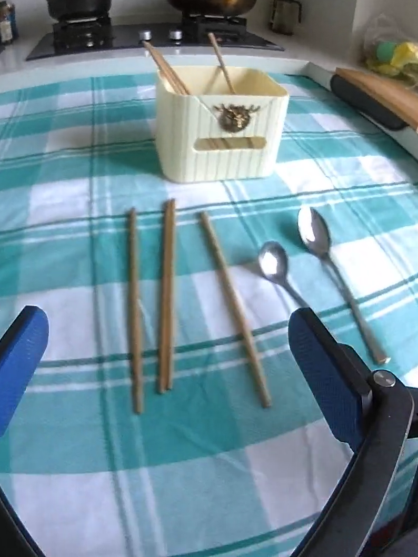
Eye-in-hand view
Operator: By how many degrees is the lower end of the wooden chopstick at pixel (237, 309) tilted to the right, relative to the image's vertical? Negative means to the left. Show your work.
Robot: Ends: lower (268, 406); upper (202, 211)
Result: 19
